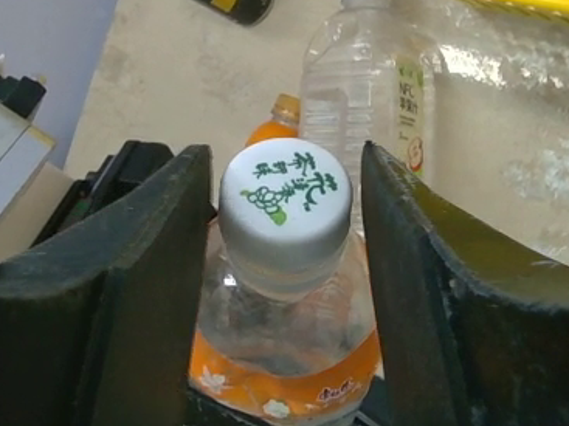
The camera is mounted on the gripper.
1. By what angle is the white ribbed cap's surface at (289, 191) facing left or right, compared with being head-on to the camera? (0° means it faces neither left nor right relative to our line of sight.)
right by 1°
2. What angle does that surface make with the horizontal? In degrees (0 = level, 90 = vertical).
47°
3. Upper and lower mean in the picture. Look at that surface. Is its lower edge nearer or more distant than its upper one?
nearer
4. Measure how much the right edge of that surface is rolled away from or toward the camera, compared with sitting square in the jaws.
away by 1°
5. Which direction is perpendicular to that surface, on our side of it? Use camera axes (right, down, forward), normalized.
(0.01, -0.53, -0.85)
